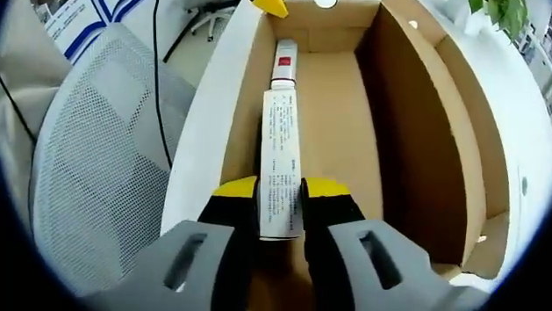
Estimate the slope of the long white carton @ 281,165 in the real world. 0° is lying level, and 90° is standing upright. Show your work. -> Ends: lower 281,239; upper 280,89
Axis, upper to lower (right, down, forward): [-0.01, 0.94, -0.34]
Up: [-0.15, -0.32, -0.93]
Result: 1 degree.
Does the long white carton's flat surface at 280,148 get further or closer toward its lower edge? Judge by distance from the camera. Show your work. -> Normal (right, down, forward): [-0.10, -0.32, -0.94]
Result: Closer.
